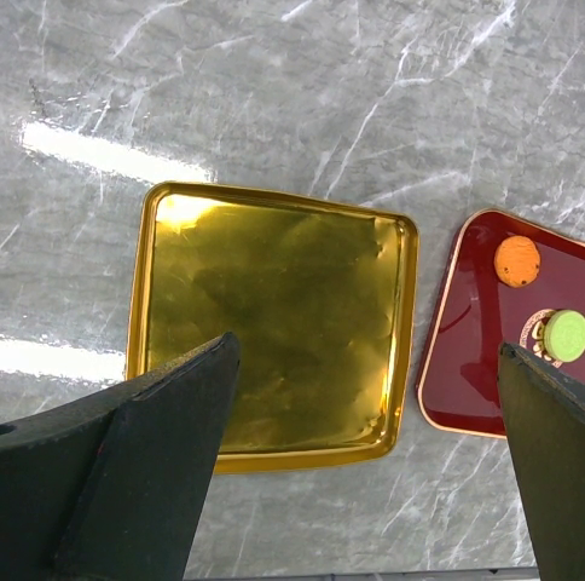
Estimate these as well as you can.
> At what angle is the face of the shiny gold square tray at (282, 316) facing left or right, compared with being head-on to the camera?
Right by 11 degrees
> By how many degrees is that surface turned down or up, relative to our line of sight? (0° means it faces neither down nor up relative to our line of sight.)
Down by 8 degrees
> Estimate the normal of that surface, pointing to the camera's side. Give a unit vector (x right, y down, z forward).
[0.21, 0.09, -0.97]
